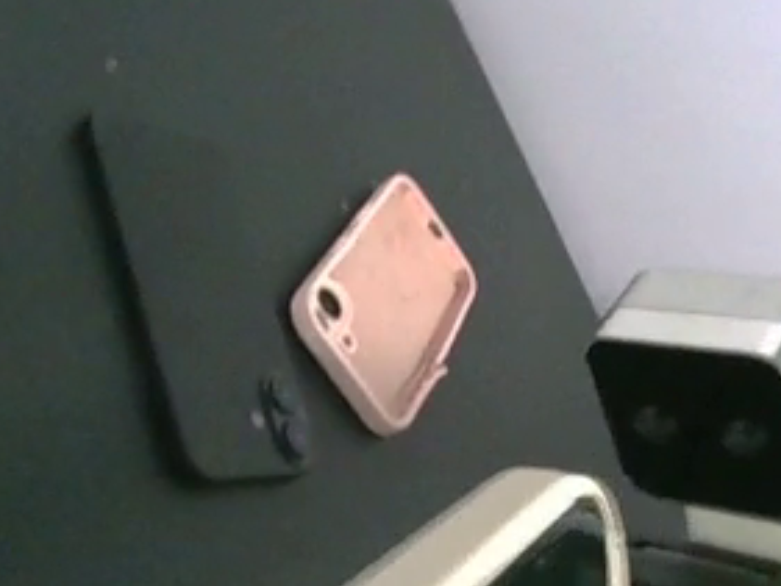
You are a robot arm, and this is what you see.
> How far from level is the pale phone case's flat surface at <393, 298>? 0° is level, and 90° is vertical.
1 degree
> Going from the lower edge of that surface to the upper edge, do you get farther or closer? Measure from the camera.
Farther
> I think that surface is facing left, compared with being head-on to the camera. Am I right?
No
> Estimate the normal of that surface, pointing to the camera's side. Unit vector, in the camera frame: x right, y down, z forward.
x=0.76, y=-0.41, z=-0.51
